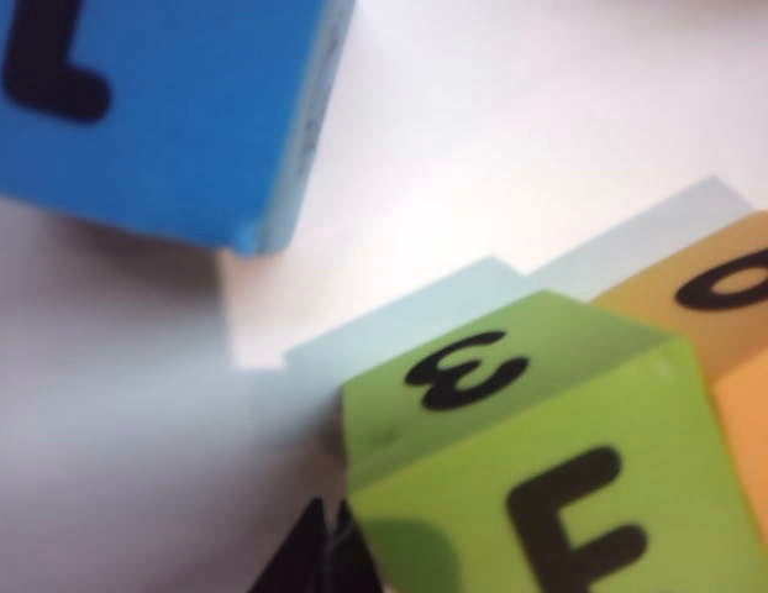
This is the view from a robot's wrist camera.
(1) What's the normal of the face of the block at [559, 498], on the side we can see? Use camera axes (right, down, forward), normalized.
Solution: [0.05, 0.14, -0.99]
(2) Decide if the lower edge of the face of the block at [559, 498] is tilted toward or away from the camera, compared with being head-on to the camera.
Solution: Away from the camera
